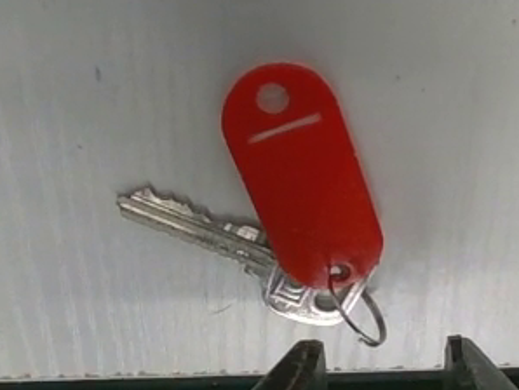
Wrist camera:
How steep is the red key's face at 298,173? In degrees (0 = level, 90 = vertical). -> 5°
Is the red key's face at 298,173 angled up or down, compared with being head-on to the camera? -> Down
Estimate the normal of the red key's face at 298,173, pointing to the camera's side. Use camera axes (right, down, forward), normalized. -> x=-0.04, y=0.41, z=-0.91
